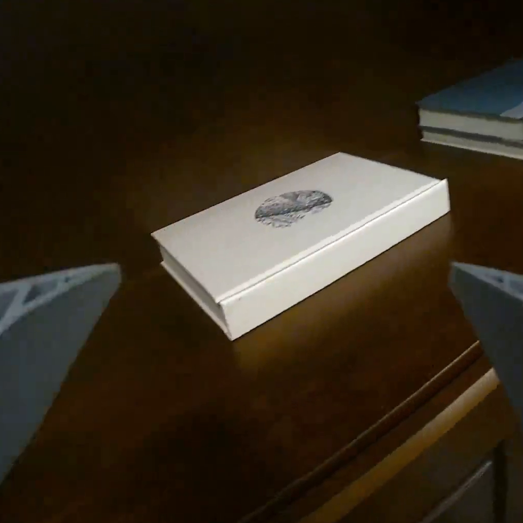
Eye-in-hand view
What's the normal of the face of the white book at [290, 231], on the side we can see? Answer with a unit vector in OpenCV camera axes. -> (-0.24, -0.84, -0.49)
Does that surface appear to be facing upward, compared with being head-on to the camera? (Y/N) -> Y
